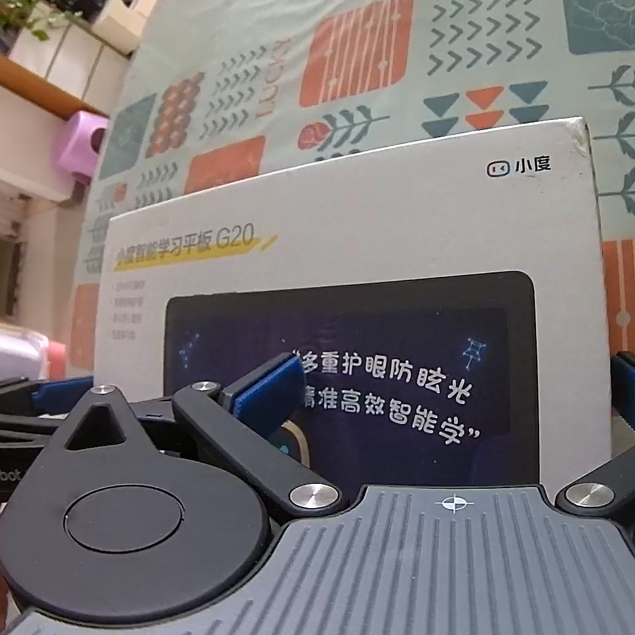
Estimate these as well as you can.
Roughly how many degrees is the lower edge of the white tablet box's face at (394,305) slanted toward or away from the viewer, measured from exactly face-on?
Toward by 6°
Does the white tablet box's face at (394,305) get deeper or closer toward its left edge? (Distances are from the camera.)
Deeper
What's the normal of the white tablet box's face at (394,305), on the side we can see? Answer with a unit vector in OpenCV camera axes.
[-0.56, -0.08, -0.83]
